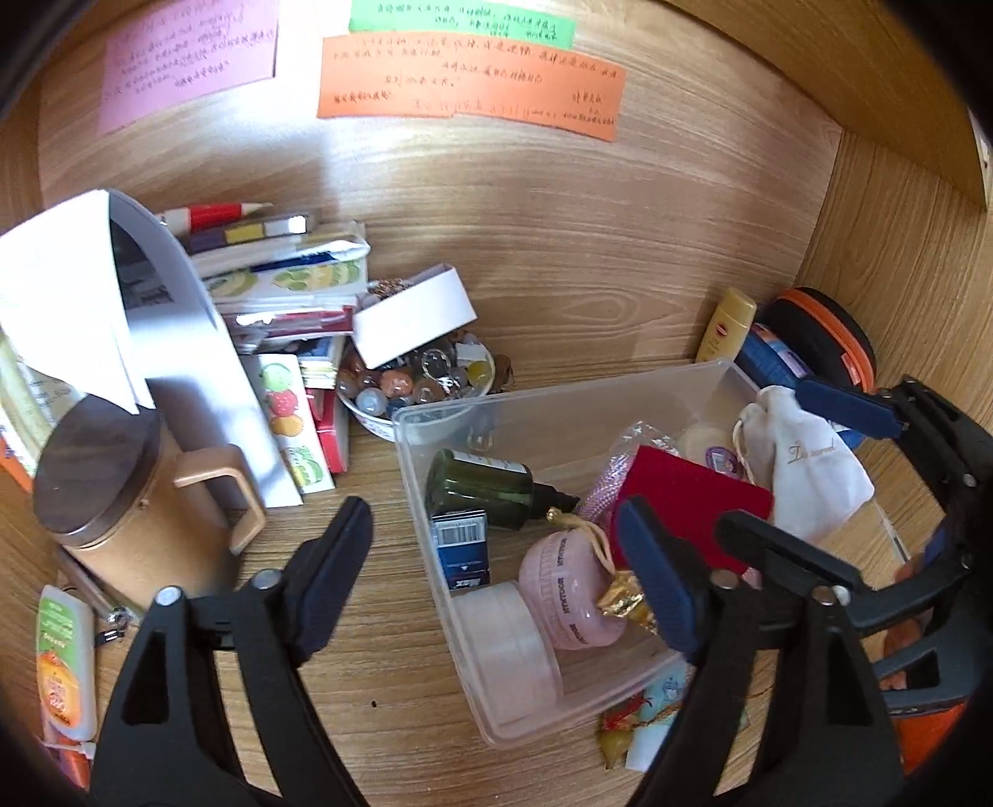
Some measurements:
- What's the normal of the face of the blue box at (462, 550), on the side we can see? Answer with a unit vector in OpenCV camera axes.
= x=0.23, y=0.15, z=-0.96
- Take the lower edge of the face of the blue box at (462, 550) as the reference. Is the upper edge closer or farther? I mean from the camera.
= Closer.
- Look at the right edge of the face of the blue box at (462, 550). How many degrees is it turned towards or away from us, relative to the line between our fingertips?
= 12° away from us.
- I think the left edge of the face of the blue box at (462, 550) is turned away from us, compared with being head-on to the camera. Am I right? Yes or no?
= No.
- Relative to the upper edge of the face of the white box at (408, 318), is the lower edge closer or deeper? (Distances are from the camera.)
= Deeper.
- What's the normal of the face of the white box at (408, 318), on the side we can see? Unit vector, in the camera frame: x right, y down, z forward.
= x=0.23, y=0.47, z=-0.85
